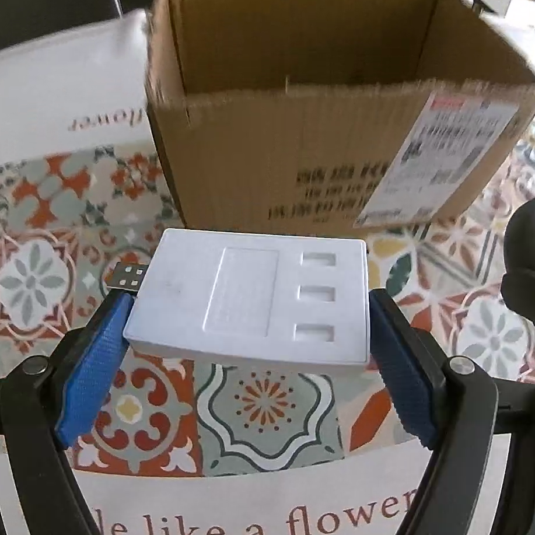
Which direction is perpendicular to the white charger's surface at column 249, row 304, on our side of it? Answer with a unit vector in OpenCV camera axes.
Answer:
[-0.01, -0.54, -0.84]
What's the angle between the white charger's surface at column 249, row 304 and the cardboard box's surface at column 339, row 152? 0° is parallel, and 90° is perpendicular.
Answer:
80 degrees.
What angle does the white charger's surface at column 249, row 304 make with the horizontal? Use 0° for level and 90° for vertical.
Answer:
9 degrees.
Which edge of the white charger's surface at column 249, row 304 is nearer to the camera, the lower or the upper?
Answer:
Lower.
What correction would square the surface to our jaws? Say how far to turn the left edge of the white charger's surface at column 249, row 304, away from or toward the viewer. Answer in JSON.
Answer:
{"turn": "toward", "degrees": 4}
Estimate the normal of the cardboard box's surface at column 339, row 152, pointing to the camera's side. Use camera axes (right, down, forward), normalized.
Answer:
[0.15, 0.91, -0.38]
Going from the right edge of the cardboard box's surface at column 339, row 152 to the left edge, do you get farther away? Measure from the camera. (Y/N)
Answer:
N
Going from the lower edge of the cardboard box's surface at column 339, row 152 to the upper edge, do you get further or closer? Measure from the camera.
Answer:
Closer.
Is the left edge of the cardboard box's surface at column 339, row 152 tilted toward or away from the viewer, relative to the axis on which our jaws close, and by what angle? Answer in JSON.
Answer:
{"direction": "toward", "degrees": 7}
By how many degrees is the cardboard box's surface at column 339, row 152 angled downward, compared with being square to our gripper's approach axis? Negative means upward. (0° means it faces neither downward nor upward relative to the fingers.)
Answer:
41
